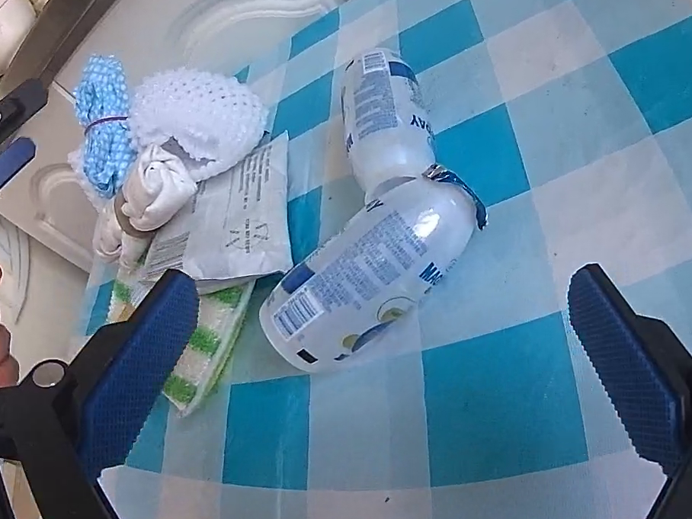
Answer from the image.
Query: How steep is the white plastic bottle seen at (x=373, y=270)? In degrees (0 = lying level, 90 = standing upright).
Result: 2°
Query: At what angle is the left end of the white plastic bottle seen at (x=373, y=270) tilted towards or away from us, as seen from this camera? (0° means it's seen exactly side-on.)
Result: away from us by 9°
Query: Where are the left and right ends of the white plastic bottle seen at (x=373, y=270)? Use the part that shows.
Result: (x=277, y=352) and (x=466, y=185)
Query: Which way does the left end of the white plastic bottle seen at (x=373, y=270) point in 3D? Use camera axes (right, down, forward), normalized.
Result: (-0.73, 0.66, 0.18)
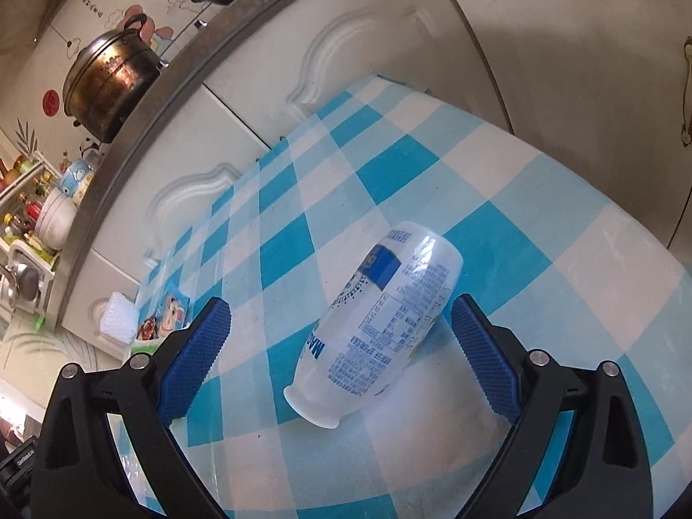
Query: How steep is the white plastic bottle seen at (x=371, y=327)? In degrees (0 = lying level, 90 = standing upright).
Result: 6°
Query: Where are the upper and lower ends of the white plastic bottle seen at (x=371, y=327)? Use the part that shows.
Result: (x=431, y=230) and (x=304, y=418)
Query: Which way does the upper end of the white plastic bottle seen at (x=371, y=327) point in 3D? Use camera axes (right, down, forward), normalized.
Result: (0.54, -0.84, 0.02)
